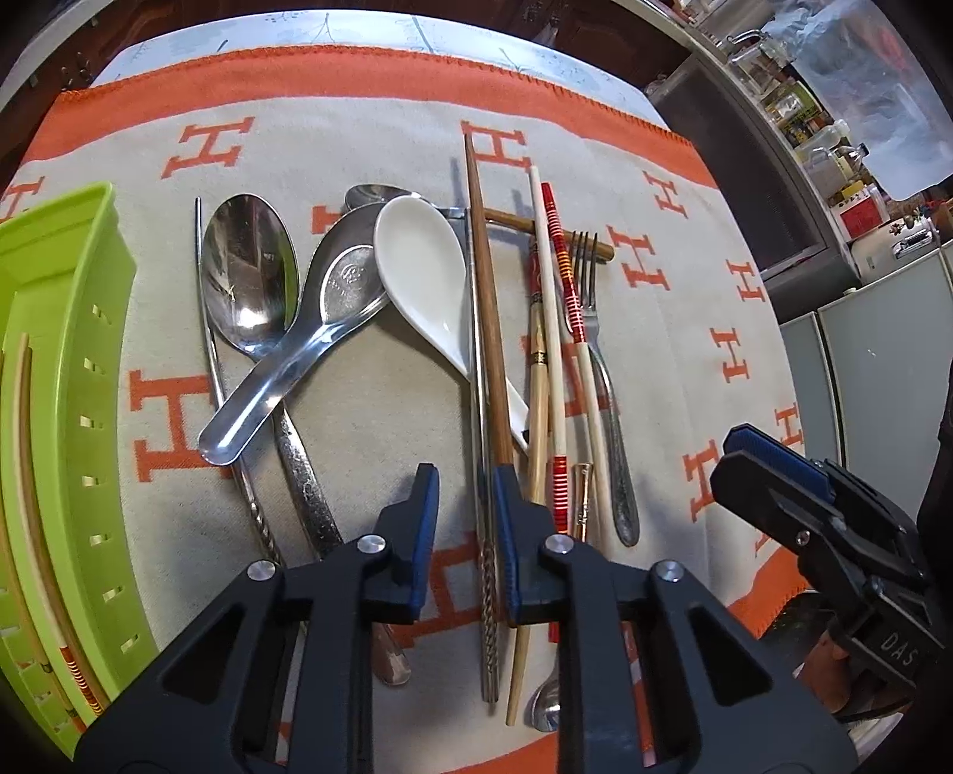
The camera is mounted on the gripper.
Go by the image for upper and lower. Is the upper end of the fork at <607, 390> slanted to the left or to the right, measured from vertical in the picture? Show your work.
Ends: upper <570, 235>; lower <626, 547>
Result: Left.

